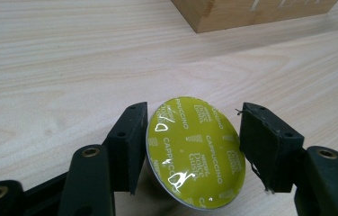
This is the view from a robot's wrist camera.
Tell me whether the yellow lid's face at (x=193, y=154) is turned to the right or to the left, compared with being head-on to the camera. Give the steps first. Normal (right, down, forward): x=0.15, y=-0.53, z=-0.84
Result: right
